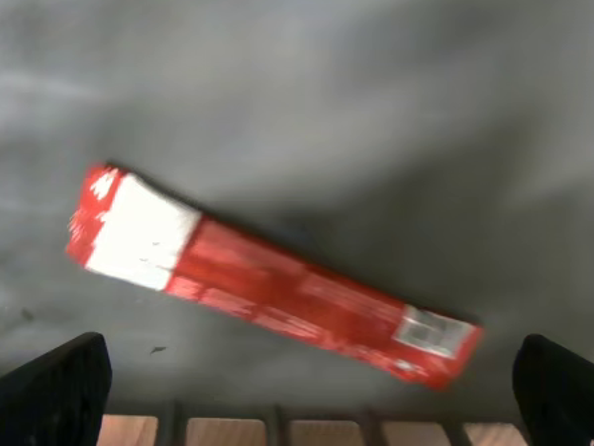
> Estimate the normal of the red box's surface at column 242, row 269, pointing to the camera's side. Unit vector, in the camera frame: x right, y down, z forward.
[0.12, 0.31, -0.94]
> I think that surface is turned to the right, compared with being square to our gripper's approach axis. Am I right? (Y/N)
Y
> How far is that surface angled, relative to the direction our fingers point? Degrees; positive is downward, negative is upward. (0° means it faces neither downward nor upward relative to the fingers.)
-10
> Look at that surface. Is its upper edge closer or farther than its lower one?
closer
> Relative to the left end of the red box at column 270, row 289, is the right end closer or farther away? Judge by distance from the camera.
farther away
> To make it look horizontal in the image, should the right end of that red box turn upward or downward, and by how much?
turn it upward by 22°
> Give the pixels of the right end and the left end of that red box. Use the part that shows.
column 470, row 370 and column 70, row 206
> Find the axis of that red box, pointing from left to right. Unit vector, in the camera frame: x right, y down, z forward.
[0.88, 0.41, 0.26]
